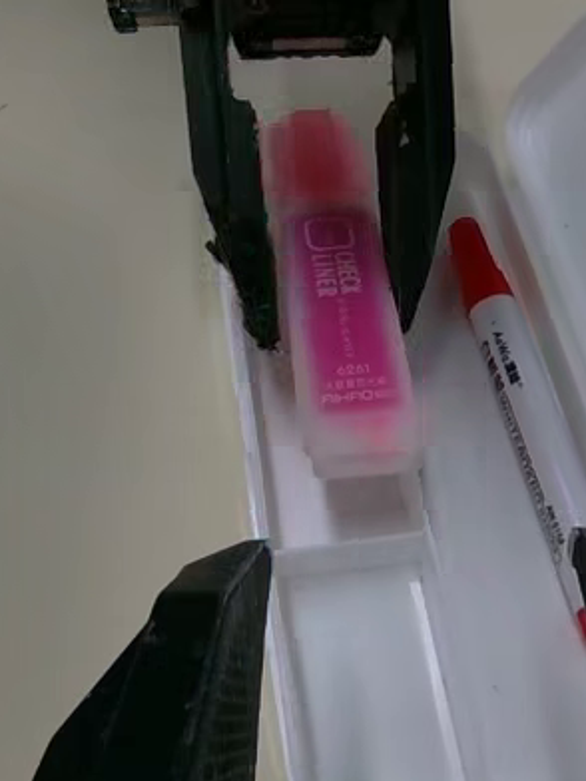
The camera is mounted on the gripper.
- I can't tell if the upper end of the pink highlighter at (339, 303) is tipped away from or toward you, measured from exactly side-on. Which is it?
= away
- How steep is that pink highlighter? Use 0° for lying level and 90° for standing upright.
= 1 deg
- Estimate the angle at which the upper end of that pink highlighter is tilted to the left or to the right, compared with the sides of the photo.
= 10 deg left
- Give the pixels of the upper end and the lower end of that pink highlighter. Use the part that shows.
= (304, 110) and (370, 479)
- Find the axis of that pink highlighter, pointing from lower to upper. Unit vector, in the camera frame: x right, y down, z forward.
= [-0.12, -0.85, 0.52]
